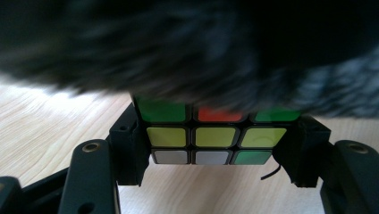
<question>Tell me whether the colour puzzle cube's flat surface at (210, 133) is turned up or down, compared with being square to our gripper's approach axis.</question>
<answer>Down.</answer>
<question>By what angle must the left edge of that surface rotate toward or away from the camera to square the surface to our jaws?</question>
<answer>Turn it 1 deg toward the camera.</answer>
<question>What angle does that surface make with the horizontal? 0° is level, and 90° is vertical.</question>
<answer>79 deg.</answer>
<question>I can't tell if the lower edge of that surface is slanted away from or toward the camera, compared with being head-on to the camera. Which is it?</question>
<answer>Away.</answer>
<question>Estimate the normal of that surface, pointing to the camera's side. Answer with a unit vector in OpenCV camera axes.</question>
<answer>[-0.02, 0.70, -0.72]</answer>
